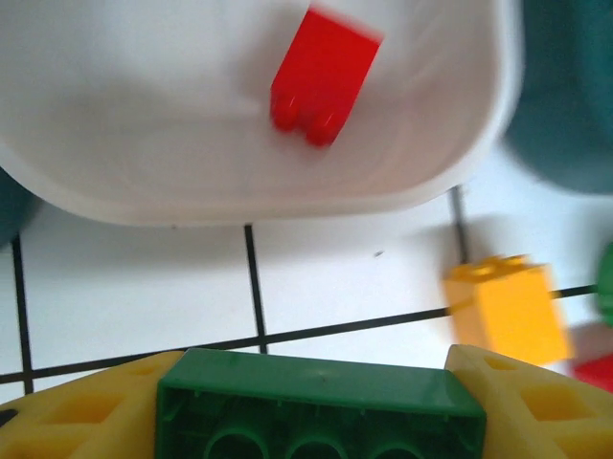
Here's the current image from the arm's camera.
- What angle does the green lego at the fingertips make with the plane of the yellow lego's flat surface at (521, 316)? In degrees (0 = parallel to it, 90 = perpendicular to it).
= 5 degrees
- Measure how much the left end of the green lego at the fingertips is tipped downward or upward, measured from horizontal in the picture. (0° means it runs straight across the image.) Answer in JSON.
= {"direction": "up", "degrees": 2}
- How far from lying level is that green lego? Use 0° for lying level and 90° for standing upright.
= 6 degrees
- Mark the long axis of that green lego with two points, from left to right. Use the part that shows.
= (155, 402) and (485, 414)
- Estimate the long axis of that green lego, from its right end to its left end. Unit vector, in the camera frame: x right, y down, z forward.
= [-1.00, -0.03, 0.01]
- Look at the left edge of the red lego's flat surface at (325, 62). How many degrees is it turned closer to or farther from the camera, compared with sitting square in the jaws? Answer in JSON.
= {"direction": "closer", "degrees": 7}
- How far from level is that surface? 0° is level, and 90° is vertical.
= 2 degrees
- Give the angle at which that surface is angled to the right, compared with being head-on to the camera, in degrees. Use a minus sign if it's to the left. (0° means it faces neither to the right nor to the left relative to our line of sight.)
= 10
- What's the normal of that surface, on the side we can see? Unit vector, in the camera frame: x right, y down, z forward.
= [0.11, -0.02, -0.99]
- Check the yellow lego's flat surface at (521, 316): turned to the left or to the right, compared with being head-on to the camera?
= Right
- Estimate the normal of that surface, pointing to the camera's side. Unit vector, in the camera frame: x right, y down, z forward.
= [0.07, -0.06, -1.00]
